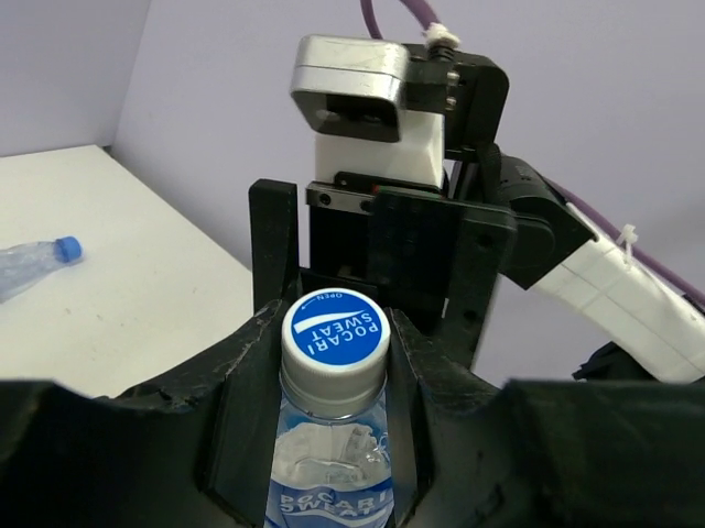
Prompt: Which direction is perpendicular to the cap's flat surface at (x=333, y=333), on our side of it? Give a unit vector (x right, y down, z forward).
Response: (0.11, -0.71, -0.69)

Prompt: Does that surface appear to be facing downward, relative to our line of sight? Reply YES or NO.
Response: NO

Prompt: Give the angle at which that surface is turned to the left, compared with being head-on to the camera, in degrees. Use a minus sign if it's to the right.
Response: -6

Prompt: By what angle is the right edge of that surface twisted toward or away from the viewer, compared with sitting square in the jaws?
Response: away by 6°

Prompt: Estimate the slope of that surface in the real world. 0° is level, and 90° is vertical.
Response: 26°

